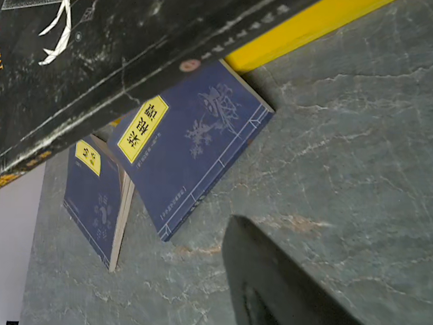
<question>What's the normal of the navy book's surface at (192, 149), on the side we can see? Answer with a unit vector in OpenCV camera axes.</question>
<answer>(-0.60, 0.06, -0.80)</answer>
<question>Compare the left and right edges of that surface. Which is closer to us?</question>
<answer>Right.</answer>
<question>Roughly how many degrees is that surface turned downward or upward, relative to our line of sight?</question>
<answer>3 degrees down.</answer>
